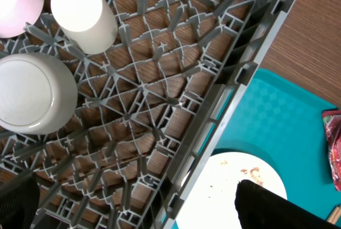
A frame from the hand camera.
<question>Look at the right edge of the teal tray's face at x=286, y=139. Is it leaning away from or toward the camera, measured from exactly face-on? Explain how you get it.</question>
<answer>Normal (right, down, forward): [0.16, 0.08, -0.98]
Result: Away from the camera.</answer>
